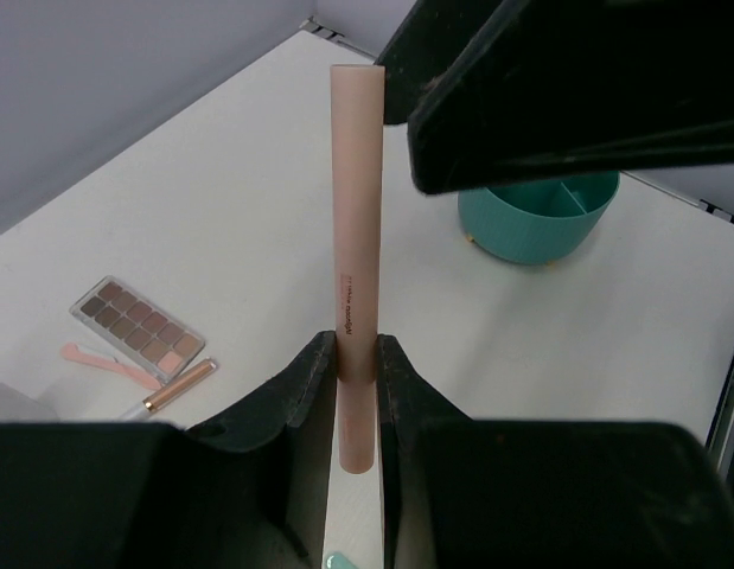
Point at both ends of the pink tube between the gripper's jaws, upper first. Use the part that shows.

x=358, y=65 and x=357, y=472

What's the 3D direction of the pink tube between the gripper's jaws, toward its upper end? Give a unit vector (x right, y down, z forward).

[0.01, -0.89, -0.46]

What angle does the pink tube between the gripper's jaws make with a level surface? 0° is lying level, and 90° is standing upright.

60 degrees

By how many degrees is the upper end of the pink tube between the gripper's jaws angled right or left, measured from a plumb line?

1 degree left

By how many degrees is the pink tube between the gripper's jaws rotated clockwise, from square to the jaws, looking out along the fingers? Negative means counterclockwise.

1

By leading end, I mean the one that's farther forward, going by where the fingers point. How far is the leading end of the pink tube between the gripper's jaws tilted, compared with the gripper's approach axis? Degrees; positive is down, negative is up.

-68

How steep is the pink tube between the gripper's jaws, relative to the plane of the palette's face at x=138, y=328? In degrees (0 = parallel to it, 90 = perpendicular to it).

59 degrees

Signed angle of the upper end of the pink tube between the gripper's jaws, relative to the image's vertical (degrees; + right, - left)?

0

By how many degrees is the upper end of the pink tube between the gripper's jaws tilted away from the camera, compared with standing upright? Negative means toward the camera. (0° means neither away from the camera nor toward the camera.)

30

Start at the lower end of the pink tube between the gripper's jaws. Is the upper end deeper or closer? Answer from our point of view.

closer

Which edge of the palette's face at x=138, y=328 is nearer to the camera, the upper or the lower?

the lower edge

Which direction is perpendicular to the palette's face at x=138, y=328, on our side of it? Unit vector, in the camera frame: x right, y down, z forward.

[0.03, -0.52, -0.86]

